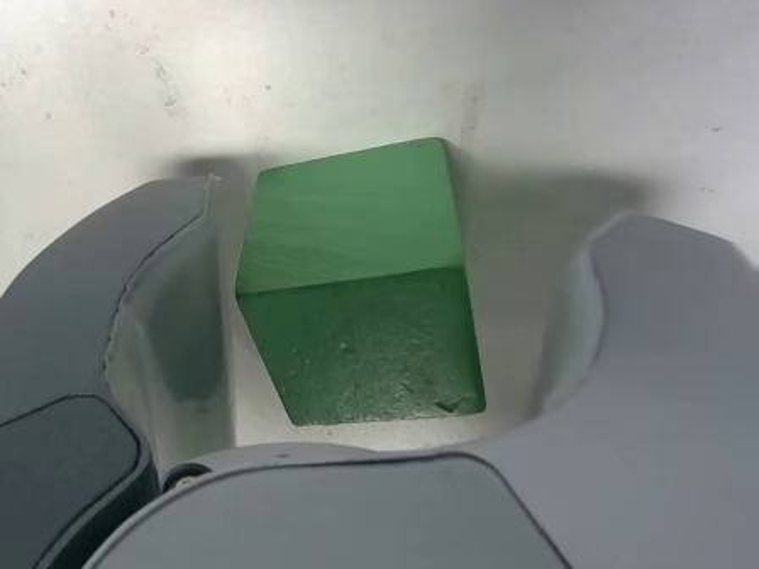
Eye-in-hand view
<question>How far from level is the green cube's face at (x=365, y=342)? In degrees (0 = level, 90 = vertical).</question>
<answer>4 deg</answer>
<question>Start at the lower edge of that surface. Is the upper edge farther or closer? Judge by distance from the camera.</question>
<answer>closer</answer>
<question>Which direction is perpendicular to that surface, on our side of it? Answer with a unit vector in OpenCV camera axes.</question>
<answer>[0.01, 0.63, -0.77]</answer>
